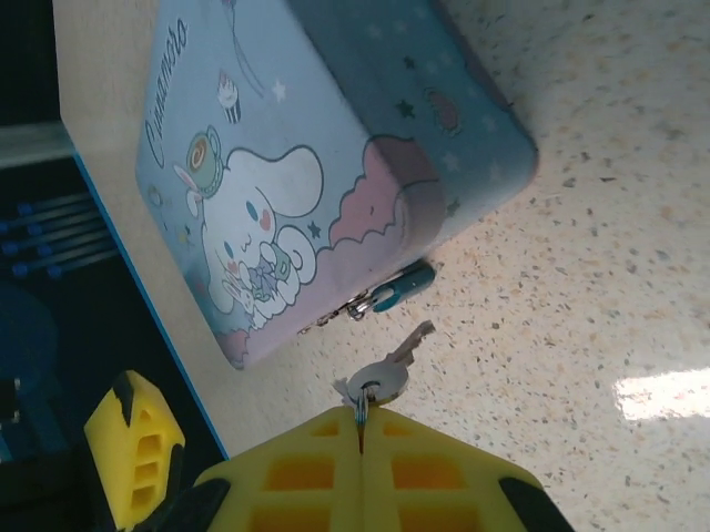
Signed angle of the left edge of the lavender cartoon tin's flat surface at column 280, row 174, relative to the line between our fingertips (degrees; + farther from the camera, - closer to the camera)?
46
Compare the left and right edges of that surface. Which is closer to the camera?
right
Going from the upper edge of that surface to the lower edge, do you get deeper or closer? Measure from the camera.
deeper
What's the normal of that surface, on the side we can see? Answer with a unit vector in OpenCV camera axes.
(-0.72, 0.34, -0.61)
